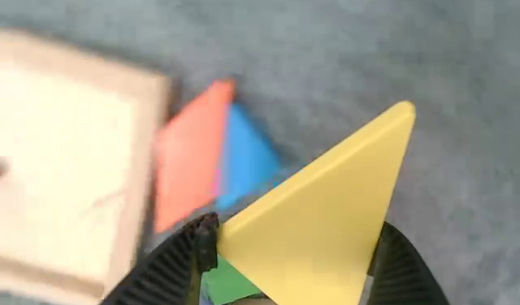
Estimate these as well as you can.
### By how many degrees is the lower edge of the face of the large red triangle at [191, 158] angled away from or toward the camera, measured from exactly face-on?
away by 22°

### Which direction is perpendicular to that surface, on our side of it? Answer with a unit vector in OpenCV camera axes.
[-0.05, 0.35, -0.94]

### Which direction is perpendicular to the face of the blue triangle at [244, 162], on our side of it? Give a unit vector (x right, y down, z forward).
[-0.03, 0.32, -0.95]

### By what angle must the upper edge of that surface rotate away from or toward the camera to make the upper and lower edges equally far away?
turn it away from the camera by 20°

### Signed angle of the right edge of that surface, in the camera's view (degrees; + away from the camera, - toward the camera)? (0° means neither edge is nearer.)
-4

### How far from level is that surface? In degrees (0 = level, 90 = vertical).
1°

